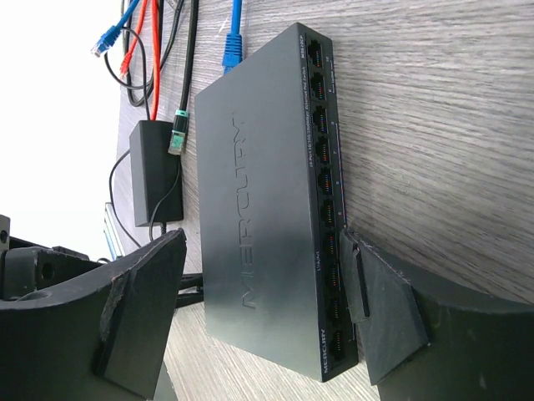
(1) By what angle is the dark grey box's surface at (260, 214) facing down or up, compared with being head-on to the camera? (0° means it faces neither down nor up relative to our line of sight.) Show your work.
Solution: Normal (right, down, forward): [-0.76, 0.00, -0.65]
Result: 3 deg down
